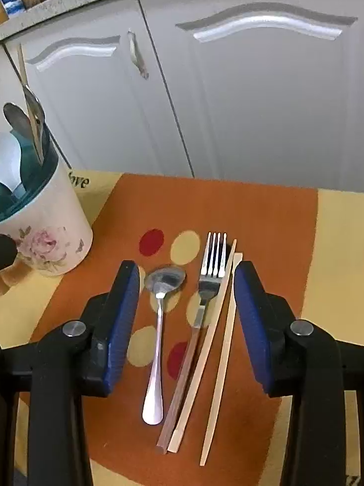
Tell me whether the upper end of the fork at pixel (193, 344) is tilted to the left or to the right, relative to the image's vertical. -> to the right
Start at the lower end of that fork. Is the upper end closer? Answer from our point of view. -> no
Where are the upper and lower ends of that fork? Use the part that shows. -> (221, 232) and (160, 452)
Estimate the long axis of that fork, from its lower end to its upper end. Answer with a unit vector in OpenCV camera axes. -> [0.26, -0.81, 0.53]
